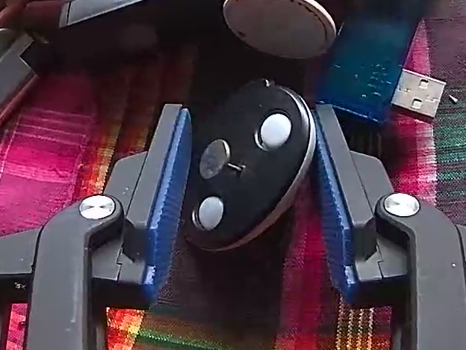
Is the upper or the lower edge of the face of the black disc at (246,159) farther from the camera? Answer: the upper edge
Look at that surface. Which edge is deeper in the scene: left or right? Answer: the left edge
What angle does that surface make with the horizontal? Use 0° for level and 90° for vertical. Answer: 27 degrees
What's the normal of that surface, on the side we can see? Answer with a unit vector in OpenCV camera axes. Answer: x=-0.63, y=-0.32, z=-0.71
